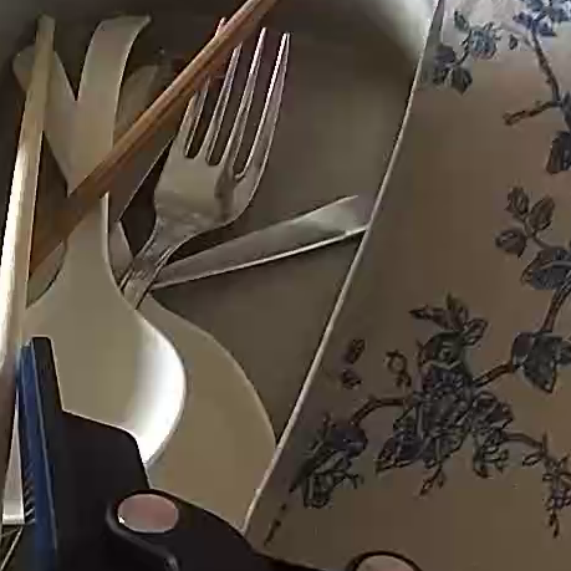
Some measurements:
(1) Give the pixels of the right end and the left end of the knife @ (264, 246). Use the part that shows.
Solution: (376, 209) and (150, 280)
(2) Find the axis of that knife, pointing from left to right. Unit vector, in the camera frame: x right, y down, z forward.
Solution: (0.92, -0.29, 0.28)
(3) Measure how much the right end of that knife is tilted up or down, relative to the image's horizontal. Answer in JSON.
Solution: {"direction": "up", "degrees": 18}
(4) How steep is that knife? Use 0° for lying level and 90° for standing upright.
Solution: 5°
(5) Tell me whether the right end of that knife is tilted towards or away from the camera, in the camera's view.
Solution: Away
